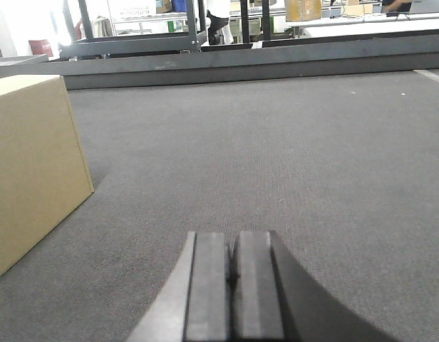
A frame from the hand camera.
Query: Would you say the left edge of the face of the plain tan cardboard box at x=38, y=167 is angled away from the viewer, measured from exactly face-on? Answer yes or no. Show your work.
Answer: Normal (right, down, forward): x=0.96, y=-0.01, z=-0.28
Result: no
